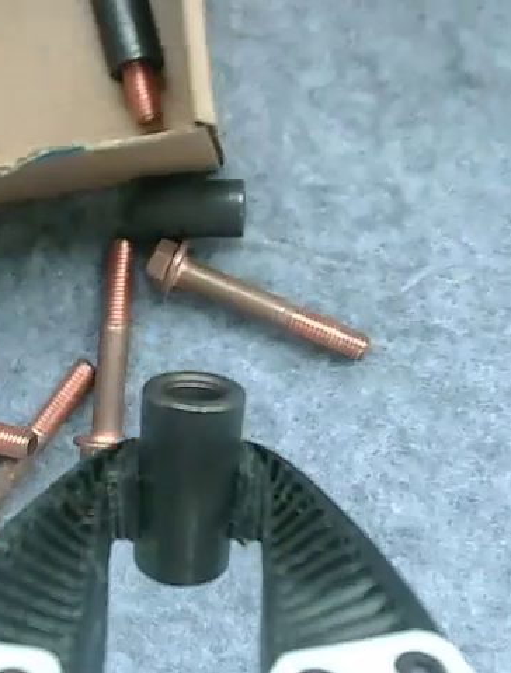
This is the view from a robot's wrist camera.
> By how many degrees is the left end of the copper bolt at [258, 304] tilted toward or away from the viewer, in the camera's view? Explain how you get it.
Ends: left [149, 256]; right [368, 352]
Axis, right to left (right, down, forward): [-0.91, -0.40, -0.07]
Result: 3° toward the viewer
